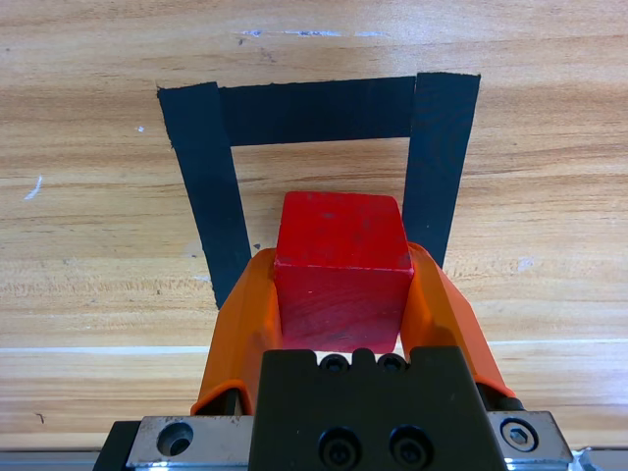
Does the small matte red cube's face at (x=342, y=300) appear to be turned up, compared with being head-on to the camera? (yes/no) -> no
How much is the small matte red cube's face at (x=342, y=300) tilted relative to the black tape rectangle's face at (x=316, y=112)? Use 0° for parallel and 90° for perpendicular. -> 1 deg
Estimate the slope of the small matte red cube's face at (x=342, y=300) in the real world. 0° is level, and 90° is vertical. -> 1 deg
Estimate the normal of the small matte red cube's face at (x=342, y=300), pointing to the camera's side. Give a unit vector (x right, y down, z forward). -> x=-0.03, y=0.57, z=-0.82
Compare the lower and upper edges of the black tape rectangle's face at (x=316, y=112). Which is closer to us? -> the upper edge
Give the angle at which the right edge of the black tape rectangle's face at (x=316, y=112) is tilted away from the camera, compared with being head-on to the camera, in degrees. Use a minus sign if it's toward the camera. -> -1
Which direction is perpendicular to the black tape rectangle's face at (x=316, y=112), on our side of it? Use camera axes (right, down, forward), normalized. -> x=-0.02, y=0.59, z=-0.81
